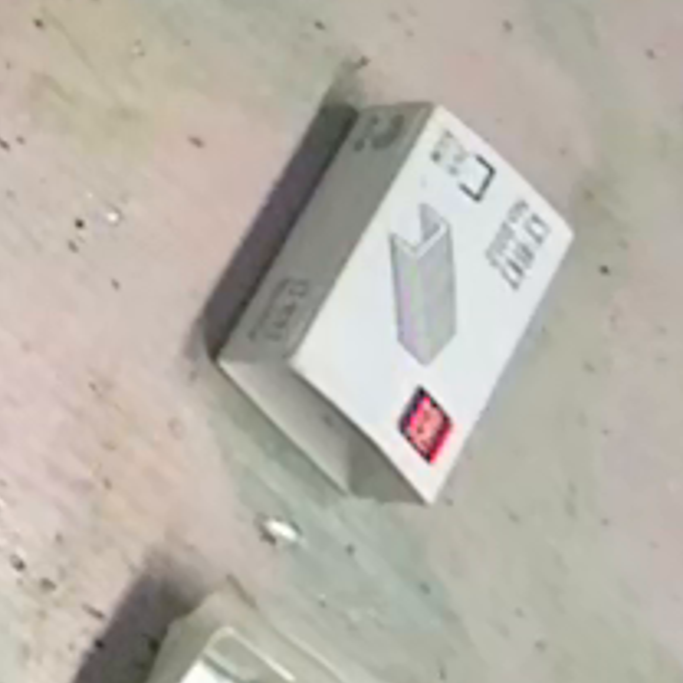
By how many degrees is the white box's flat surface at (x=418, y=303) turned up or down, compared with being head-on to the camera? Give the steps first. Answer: Normal (right, down, forward): (0.63, -0.09, -0.77)
Result: Up by 8°
